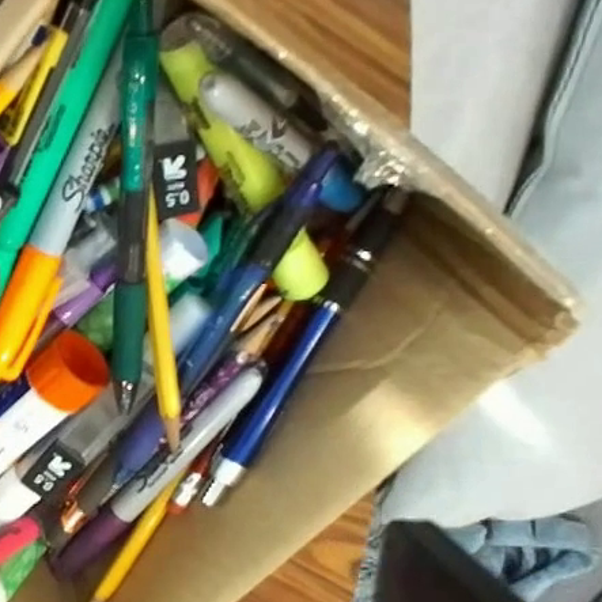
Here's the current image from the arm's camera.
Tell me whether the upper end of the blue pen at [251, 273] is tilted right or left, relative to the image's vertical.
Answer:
right
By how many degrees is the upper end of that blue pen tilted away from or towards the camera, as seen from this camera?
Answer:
14° towards the camera
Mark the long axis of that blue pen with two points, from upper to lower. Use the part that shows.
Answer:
[332, 146] and [177, 390]
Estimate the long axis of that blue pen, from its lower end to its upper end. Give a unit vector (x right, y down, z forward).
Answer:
(0.52, -0.82, -0.23)
